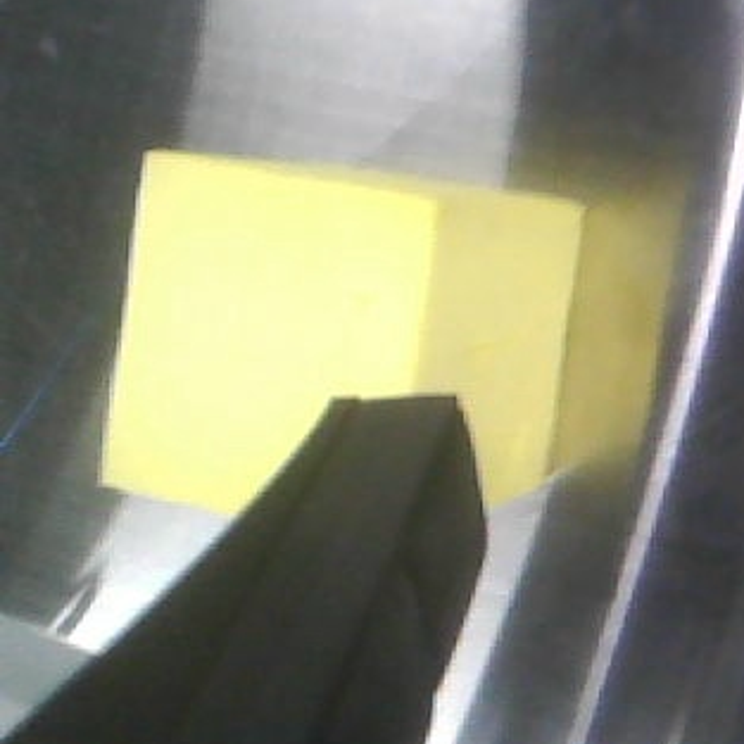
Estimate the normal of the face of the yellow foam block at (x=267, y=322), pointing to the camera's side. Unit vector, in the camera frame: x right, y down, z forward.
[-0.54, 0.07, -0.84]
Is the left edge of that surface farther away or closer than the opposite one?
Farther away
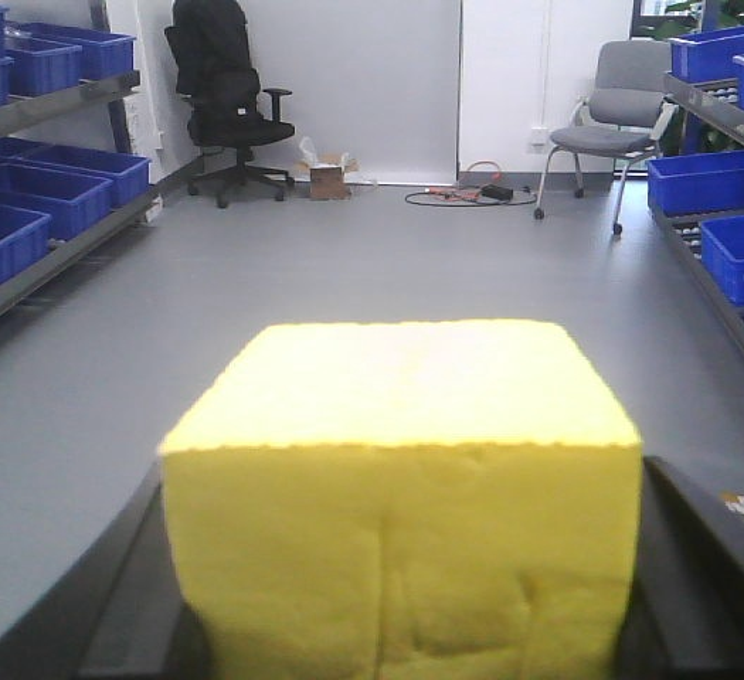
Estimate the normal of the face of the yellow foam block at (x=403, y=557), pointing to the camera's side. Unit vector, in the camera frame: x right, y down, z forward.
[-0.02, 0.35, -0.94]
